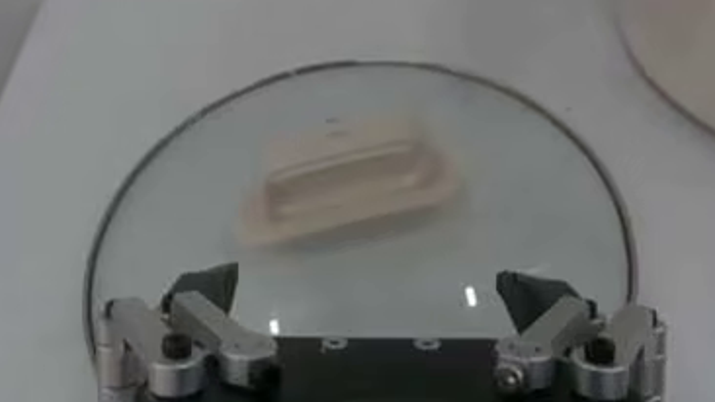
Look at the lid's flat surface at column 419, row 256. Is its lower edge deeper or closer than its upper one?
Closer
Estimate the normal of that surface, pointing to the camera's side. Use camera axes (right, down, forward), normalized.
(-0.09, -0.63, -0.77)
